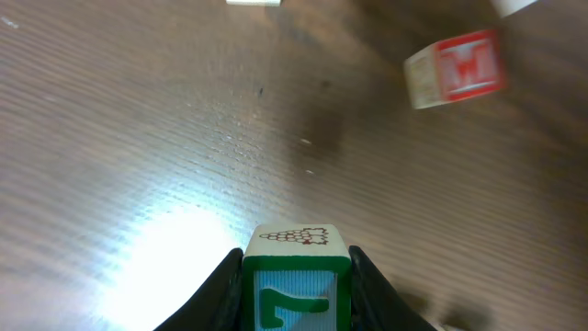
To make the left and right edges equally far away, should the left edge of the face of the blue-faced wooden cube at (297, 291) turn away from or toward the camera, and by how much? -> turn it 3° away from the camera
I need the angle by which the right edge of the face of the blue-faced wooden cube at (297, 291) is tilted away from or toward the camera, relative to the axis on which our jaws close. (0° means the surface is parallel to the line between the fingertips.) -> 2° away from the camera
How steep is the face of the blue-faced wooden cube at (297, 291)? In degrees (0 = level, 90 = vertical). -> 3°
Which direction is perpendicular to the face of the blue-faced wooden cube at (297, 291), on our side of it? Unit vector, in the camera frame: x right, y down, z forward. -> (0.04, 0.03, -1.00)
